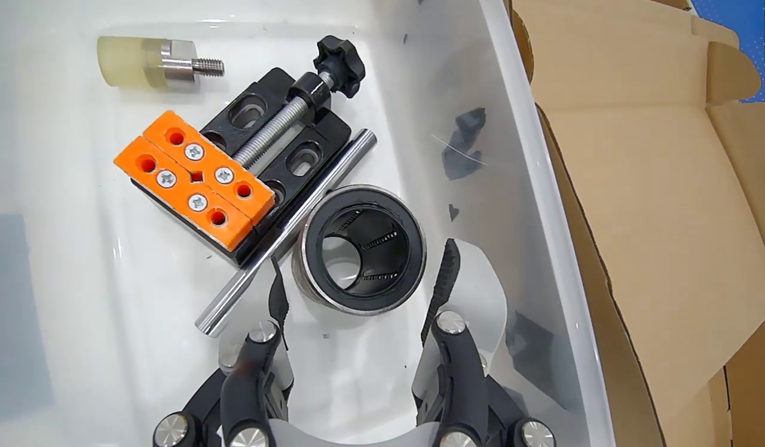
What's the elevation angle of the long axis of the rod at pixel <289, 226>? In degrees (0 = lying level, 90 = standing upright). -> 4 degrees
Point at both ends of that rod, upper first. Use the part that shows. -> <372, 132> and <198, 330>
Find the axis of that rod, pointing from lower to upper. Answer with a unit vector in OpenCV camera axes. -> (0.59, -0.75, 0.30)
